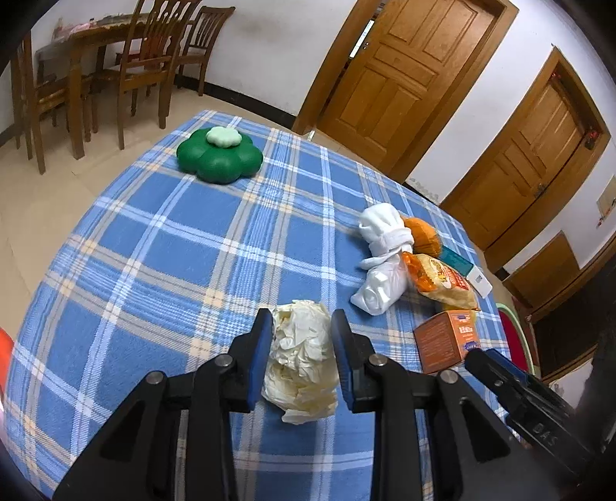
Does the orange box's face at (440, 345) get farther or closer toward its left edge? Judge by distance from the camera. farther
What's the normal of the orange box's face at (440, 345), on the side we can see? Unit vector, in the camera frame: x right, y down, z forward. [-0.91, -0.14, -0.40]
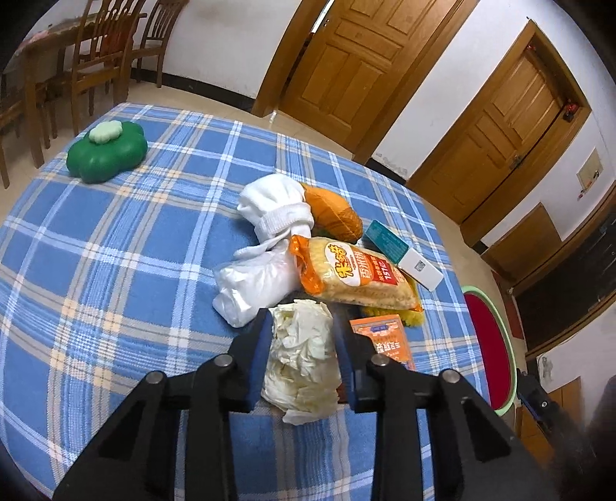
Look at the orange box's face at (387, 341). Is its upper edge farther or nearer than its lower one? farther
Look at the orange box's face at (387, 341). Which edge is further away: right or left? right
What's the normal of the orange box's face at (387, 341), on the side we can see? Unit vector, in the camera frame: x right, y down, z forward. [0.42, -0.58, -0.70]
